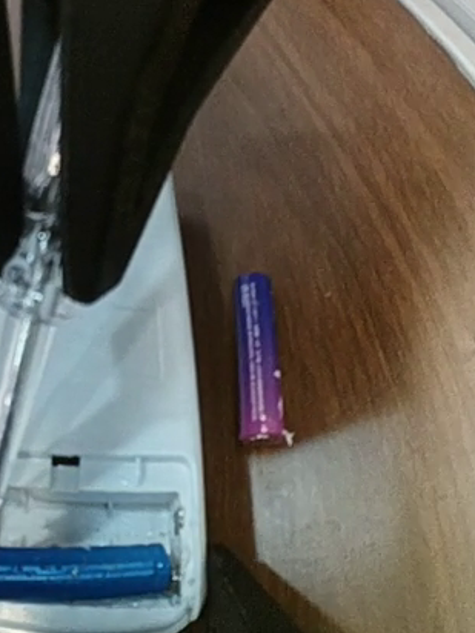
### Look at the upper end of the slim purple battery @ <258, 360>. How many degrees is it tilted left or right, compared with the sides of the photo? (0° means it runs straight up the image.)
5° left

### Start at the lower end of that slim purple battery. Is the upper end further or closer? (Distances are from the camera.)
further

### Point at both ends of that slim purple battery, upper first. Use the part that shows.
<250, 274> and <263, 446>

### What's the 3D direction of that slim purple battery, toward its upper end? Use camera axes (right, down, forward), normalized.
[-0.07, -0.86, 0.50]

